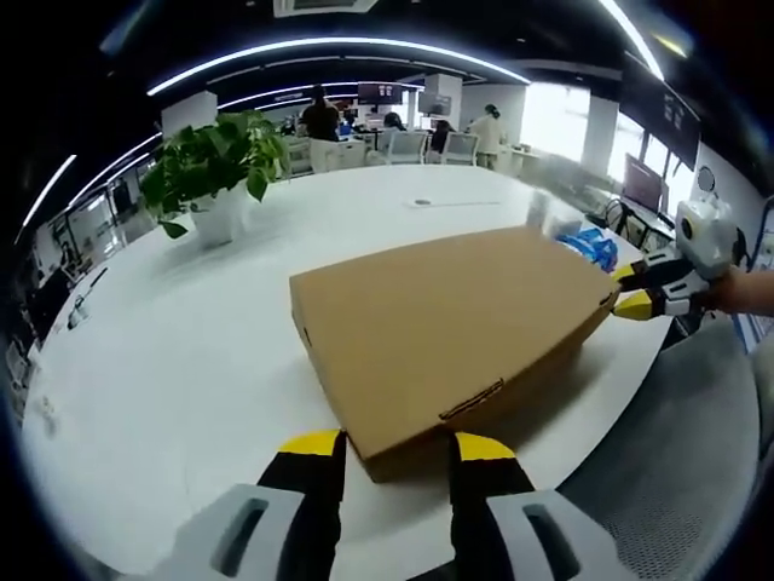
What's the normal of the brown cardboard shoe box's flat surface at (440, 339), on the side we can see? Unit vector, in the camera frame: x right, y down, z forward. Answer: x=-0.03, y=-0.80, z=-0.60
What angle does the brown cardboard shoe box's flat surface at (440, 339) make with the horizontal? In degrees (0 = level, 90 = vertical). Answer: 1°
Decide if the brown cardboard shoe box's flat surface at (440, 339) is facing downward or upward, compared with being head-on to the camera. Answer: upward
